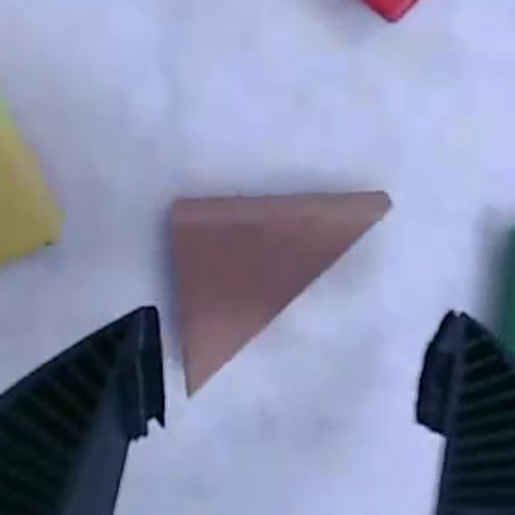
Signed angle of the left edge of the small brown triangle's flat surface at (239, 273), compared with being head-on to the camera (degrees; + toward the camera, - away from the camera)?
-3
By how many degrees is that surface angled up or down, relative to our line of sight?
down by 29°
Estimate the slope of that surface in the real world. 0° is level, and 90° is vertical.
1°
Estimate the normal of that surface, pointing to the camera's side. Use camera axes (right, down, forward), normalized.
[-0.02, 0.47, -0.88]
